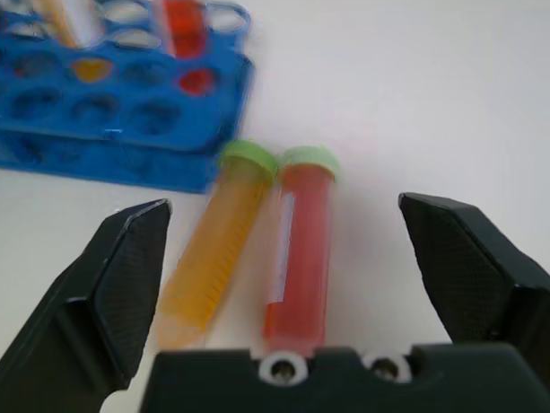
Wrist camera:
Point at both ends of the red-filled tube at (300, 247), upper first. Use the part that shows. (306, 147) and (294, 354)
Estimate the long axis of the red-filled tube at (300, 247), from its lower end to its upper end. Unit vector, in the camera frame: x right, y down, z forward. [0.10, -0.85, 0.52]
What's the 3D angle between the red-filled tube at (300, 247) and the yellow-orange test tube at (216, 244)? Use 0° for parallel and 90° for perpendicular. 13 degrees.
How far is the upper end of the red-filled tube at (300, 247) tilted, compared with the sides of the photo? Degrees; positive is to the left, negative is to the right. -4
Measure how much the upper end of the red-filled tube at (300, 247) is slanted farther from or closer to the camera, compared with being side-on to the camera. 28 degrees farther from the camera.
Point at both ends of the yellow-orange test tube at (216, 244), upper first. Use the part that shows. (260, 146) and (168, 351)
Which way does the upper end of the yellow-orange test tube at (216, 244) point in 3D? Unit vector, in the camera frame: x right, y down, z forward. [0.31, -0.82, 0.47]
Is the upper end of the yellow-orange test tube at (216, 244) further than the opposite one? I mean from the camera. Yes.
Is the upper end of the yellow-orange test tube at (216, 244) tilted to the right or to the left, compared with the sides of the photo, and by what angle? 24 degrees to the right.
